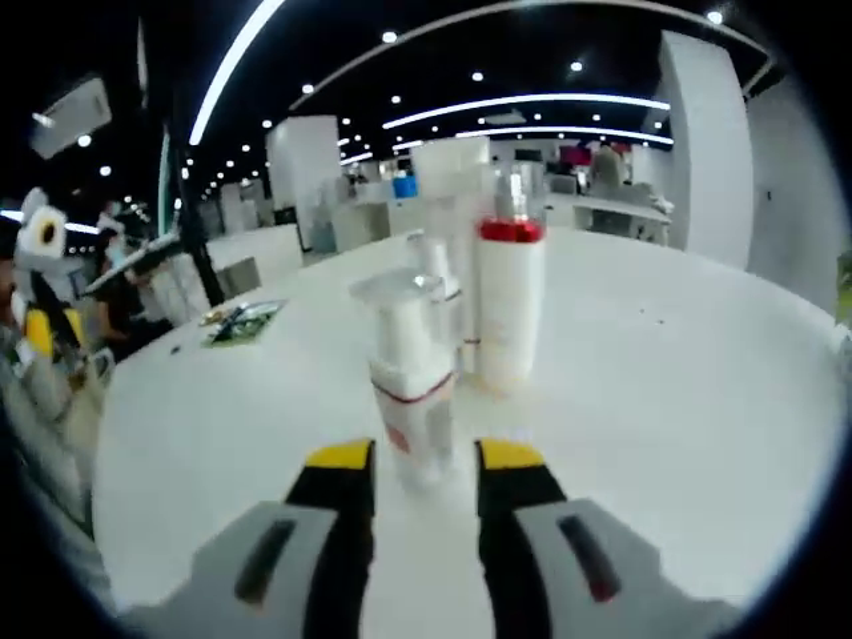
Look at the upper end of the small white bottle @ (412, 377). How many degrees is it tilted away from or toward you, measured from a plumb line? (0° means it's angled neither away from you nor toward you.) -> Away by 5°
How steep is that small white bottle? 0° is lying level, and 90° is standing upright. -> 85°
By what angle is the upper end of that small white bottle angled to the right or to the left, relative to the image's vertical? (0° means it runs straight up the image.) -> Left by 7°
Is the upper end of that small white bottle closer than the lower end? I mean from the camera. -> Yes
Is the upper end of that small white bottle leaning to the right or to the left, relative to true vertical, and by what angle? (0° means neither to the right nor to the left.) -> Right by 2°
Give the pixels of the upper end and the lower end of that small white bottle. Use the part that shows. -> (399, 269) and (427, 485)
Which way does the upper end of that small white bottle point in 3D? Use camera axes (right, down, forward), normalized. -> [-0.08, -0.92, -0.38]
